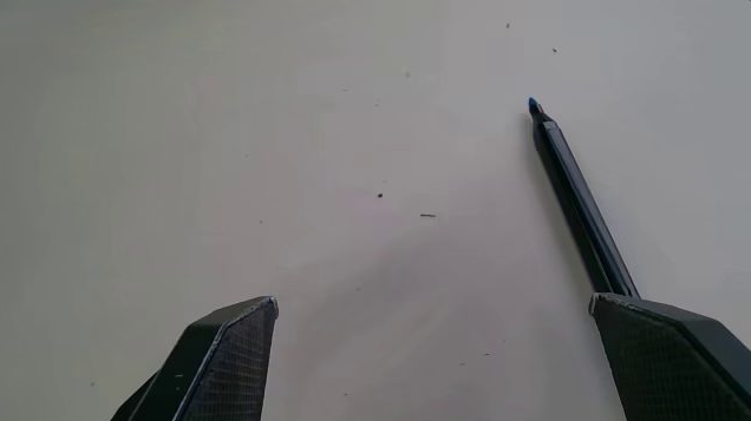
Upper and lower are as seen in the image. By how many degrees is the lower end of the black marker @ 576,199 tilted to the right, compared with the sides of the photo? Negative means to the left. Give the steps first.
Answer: Ends: lower 620,302; upper 532,97
Result: 23
